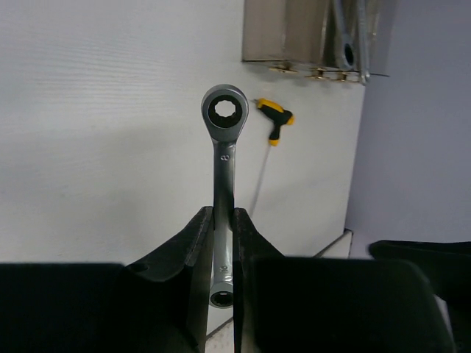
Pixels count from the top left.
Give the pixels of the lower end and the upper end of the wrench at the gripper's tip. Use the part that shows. 222,307 and 225,84
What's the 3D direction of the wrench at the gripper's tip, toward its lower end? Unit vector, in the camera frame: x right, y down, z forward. x=-0.03, y=0.87, z=0.49
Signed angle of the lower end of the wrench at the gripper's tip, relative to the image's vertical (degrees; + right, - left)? -1
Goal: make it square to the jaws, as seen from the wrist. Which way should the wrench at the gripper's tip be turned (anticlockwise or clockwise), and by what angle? turn it anticlockwise by 2 degrees
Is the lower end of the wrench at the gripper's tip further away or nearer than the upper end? further away
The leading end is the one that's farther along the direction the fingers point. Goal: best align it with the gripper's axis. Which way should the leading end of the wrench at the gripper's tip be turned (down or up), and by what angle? turn it down by 70 degrees
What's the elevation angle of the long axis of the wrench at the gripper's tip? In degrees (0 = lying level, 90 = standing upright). 9 degrees
